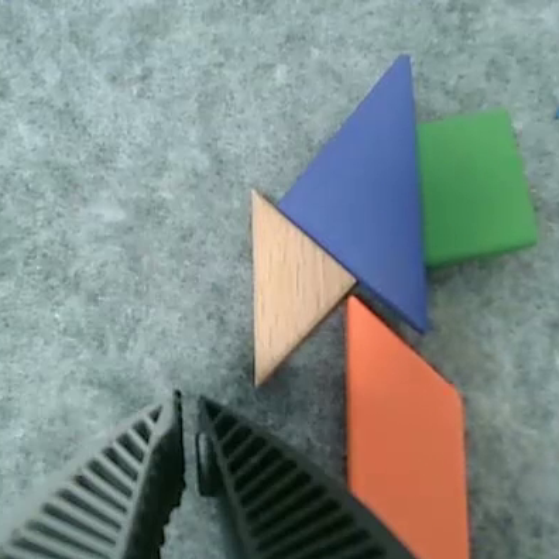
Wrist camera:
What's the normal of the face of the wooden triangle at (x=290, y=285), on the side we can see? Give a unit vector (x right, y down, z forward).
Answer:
x=0.09, y=-0.21, z=-0.97
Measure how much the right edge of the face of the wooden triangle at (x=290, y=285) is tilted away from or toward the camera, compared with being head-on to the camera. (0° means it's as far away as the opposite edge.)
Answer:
away by 6 degrees
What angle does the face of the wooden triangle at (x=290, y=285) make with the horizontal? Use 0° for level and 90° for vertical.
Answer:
3 degrees
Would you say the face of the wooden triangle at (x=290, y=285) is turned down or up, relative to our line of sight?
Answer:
up
